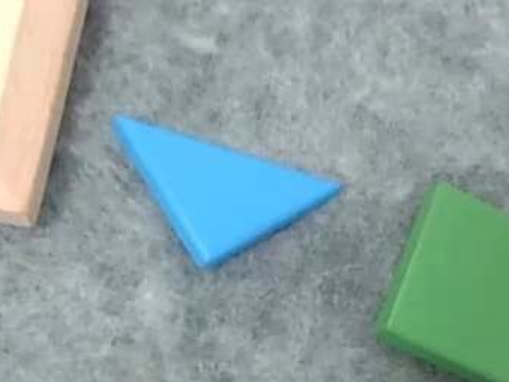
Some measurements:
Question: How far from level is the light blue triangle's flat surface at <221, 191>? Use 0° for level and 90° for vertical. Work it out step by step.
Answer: Normal (right, down, forward): (0.17, -0.35, -0.92)
Up: (0.15, -0.35, -0.93)
Result: 2 degrees

